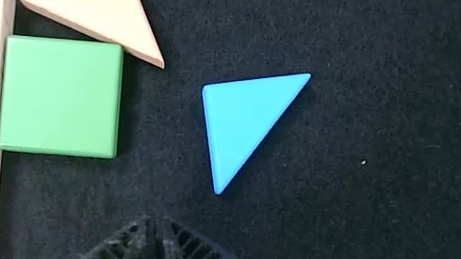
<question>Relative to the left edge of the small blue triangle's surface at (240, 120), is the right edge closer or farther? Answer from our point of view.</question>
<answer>Farther.</answer>
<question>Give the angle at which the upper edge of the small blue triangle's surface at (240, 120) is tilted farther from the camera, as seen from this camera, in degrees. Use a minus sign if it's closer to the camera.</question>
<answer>6</answer>
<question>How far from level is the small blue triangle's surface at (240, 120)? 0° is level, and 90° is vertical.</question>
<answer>3 degrees.</answer>
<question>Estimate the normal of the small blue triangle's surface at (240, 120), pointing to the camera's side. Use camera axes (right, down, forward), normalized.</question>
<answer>(0.18, -0.09, -0.98)</answer>
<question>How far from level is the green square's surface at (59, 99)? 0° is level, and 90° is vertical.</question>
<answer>1 degree.</answer>
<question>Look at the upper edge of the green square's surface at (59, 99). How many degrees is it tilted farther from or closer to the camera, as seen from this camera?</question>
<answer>11 degrees farther from the camera.</answer>
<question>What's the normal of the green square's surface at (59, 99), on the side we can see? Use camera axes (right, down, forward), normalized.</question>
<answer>(0.11, -0.12, -0.99)</answer>
